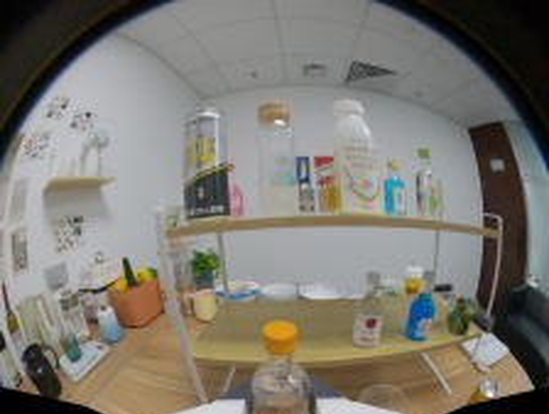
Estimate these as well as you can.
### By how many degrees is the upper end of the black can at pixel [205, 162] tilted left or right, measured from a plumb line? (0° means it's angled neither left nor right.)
1 degree right

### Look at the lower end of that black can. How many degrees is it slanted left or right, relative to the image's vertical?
0 degrees

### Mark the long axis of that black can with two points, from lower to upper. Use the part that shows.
[207, 218] and [207, 109]

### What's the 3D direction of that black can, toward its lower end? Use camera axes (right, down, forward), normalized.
[0.03, 1.00, -0.05]

